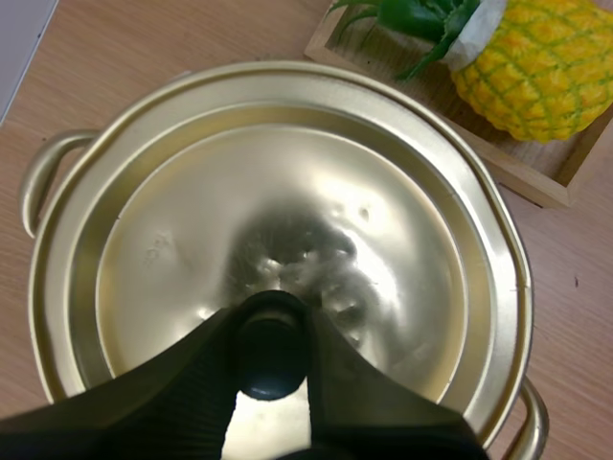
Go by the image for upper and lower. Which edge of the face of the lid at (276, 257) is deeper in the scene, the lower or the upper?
lower

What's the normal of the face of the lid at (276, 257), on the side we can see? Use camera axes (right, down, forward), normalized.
(-0.04, 0.11, -0.99)

